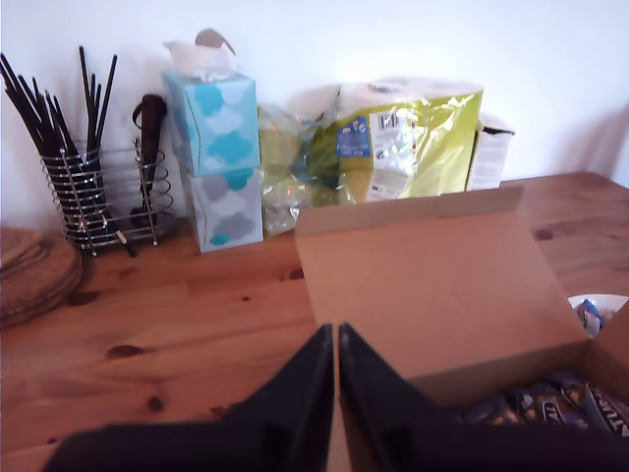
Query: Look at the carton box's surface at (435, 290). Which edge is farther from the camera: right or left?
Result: Right.
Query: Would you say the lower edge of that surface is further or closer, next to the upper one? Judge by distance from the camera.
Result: Closer.
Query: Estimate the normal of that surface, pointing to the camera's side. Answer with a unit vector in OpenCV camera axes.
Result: x=0.17, y=-0.52, z=-0.84
